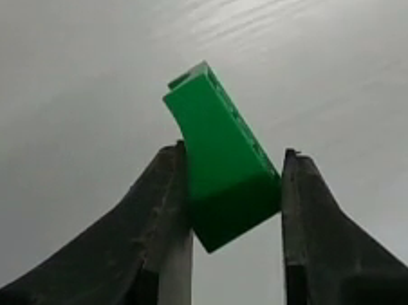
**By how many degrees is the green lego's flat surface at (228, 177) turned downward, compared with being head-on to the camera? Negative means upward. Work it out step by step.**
Normal (right, down, forward): [-0.01, 0.21, -0.98]
Result: 14

